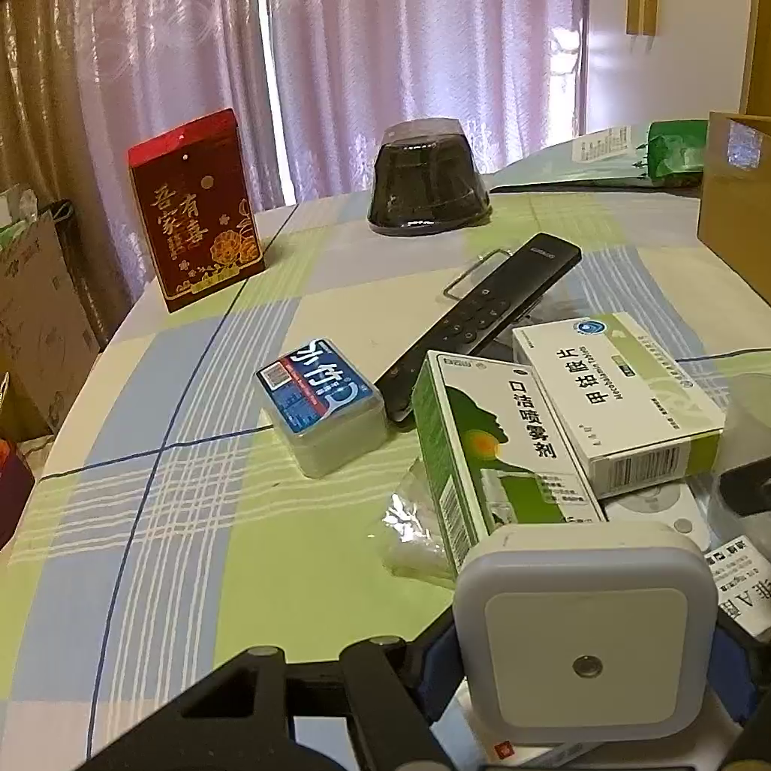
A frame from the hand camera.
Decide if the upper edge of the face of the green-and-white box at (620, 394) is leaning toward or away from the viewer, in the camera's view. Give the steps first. Normal (right, down, forward): (-0.19, -0.83, -0.52)
Result: Away
